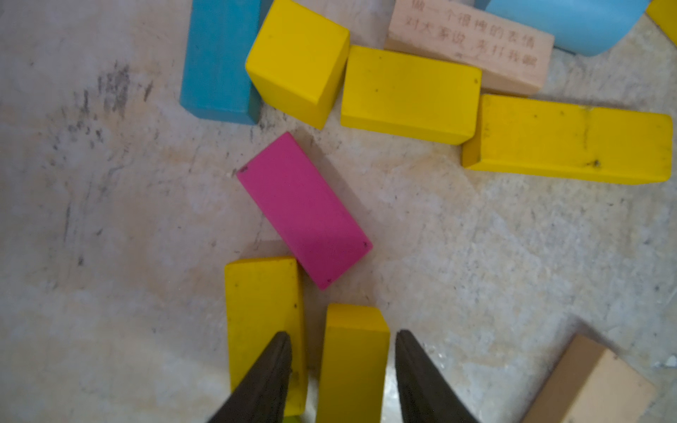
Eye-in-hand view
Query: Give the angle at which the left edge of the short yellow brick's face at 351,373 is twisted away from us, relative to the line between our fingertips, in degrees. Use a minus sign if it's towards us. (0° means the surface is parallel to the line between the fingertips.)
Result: -1
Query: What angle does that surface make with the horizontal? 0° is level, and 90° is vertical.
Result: 2 degrees
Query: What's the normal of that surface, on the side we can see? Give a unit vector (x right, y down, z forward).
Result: [0.00, -0.03, -1.00]
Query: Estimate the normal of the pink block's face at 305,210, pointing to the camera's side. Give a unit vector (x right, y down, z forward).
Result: [0.03, -0.01, -1.00]
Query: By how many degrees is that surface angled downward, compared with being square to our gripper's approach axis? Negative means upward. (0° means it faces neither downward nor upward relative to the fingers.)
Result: -28
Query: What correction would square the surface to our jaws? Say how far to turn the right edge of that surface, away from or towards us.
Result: Turn it 3 degrees towards us
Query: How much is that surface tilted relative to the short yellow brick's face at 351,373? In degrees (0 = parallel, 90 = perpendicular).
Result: 2 degrees
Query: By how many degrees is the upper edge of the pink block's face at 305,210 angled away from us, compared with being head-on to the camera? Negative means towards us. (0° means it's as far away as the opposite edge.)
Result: 1
